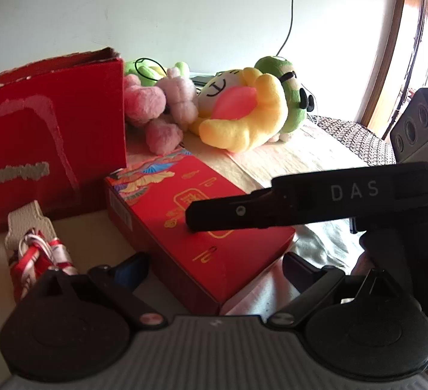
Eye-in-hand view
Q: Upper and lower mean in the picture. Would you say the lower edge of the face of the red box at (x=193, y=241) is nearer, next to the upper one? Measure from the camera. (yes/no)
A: Yes.
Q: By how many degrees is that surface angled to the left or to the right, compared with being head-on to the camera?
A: Right by 5°.
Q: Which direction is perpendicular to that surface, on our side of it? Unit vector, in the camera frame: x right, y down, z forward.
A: (0.14, -0.75, -0.64)
